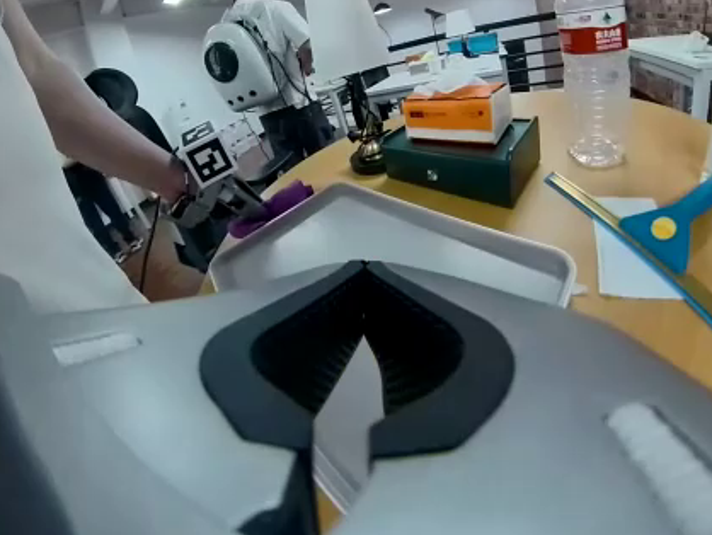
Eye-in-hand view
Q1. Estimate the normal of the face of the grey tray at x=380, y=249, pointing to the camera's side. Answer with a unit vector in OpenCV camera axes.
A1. x=-0.31, y=-0.65, z=-0.70

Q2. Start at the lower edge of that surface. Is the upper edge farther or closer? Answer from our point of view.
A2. Farther.

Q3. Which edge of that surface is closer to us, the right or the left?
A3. Right.

